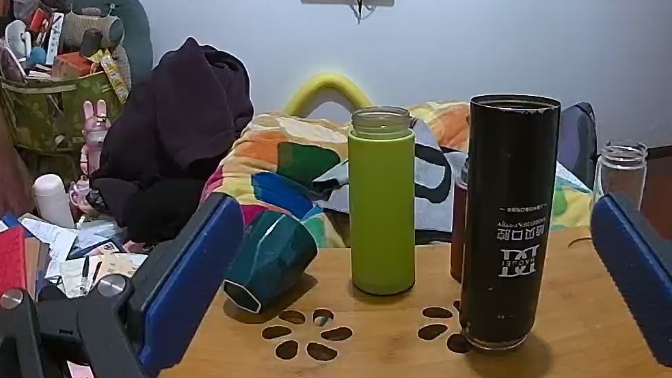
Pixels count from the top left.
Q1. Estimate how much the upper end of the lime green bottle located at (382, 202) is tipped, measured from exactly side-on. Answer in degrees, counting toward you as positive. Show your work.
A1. Ends: upper (381, 107); lower (384, 296)
Axis, lower to upper (right, down, forward): (-0.04, -0.93, -0.36)
Result: 24

